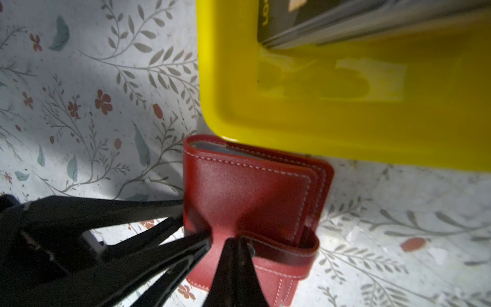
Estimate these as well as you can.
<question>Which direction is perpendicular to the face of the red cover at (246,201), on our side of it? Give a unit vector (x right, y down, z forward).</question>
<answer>(-0.21, 0.29, -0.94)</answer>
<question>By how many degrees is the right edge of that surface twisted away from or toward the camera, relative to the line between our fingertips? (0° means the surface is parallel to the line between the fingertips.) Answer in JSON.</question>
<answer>{"direction": "toward", "degrees": 14}</answer>
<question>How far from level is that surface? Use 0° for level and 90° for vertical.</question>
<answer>5 degrees</answer>
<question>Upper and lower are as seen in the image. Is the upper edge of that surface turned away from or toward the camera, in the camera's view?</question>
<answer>Toward</answer>
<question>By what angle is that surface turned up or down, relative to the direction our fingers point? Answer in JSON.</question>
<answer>{"direction": "up", "degrees": 10}</answer>
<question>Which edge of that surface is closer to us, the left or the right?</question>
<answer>Right</answer>
